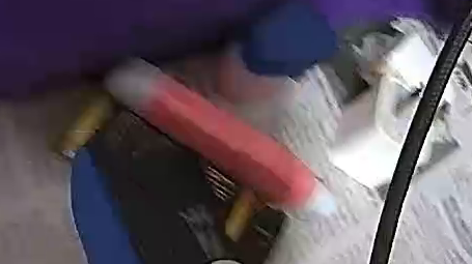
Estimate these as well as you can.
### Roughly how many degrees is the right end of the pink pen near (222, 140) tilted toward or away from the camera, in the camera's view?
19 degrees away from the camera

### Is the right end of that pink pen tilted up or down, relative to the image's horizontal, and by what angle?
35 degrees down

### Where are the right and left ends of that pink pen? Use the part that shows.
(329, 214) and (114, 66)

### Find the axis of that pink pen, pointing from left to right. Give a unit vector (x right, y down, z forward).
[0.78, 0.53, 0.33]

